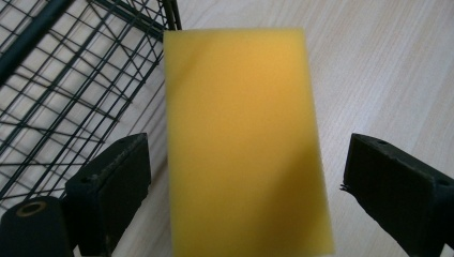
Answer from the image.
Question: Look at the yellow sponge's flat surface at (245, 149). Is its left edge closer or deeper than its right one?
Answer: Closer.

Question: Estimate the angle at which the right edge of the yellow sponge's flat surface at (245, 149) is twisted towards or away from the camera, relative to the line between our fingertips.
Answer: 5 degrees away.

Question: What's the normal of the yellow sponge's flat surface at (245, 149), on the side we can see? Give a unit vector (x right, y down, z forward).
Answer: (0.08, -0.17, -0.98)

